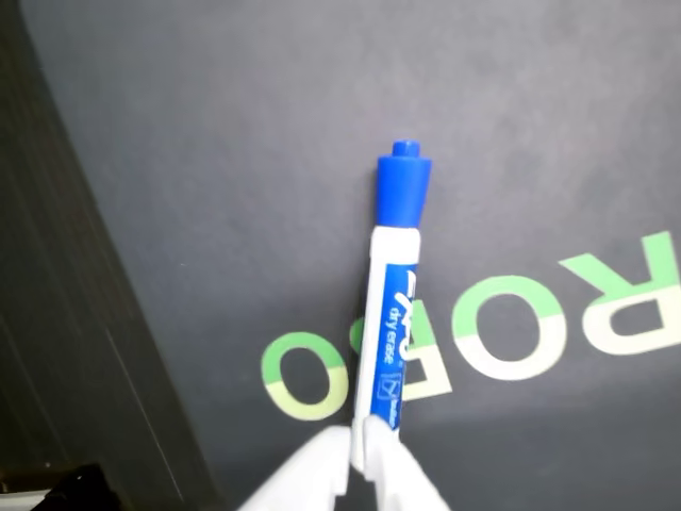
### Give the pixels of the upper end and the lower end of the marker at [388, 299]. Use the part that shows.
[403, 140] and [373, 473]

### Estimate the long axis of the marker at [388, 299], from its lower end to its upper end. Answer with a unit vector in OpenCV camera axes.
x=0.06, y=-0.98, z=-0.17

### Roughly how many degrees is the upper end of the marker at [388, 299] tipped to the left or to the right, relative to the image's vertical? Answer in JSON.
{"direction": "right", "degrees": 5}

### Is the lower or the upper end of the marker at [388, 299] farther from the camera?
the lower end

